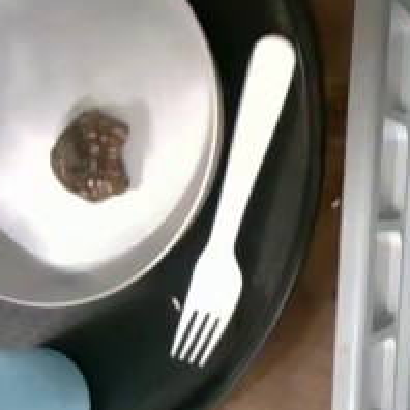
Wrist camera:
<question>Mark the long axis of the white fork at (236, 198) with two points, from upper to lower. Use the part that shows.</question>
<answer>(277, 35) and (195, 364)</answer>
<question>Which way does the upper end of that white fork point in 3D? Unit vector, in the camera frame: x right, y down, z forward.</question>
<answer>(0.22, -0.96, -0.15)</answer>
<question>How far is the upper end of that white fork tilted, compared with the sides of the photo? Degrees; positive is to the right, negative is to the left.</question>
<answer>14</answer>
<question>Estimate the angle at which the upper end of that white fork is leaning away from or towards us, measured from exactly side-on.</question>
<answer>towards by 8 deg</answer>
